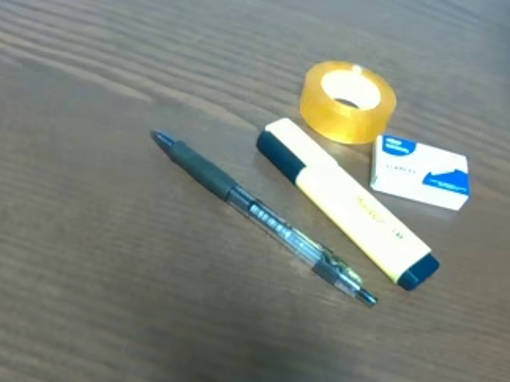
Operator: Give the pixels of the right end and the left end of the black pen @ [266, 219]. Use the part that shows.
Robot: [376, 302] and [152, 132]
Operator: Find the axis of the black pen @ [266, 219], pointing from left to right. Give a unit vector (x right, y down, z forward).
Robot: [0.76, 0.56, -0.32]
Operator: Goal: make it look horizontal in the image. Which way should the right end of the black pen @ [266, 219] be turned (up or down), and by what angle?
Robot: Turn it 37° up.
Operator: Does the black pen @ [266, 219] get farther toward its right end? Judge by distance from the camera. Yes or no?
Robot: No.
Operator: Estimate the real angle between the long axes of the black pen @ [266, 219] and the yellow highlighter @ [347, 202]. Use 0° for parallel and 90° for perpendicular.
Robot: 10°.
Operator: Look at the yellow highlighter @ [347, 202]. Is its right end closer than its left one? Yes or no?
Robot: Yes.
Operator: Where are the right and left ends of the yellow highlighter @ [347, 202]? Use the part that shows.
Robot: [426, 278] and [267, 125]
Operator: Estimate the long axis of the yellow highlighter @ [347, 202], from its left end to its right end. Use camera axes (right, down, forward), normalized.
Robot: [0.64, 0.65, -0.42]
